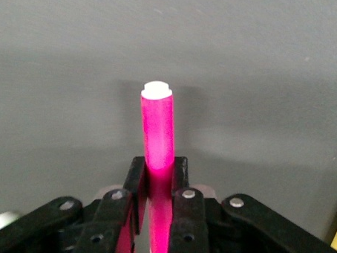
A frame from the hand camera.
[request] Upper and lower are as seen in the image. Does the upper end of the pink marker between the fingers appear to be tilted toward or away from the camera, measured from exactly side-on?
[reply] toward the camera
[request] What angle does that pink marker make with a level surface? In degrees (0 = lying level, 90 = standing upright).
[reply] 3 degrees
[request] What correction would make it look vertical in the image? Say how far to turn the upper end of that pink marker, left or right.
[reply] turn it 2 degrees right
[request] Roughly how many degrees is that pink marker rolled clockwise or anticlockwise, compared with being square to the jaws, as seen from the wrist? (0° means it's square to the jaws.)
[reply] 0 degrees
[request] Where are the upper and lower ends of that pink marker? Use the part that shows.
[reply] x=156, y=81 and x=161, y=252
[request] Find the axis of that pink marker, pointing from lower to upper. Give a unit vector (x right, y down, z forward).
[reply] (-0.02, -0.94, -0.34)
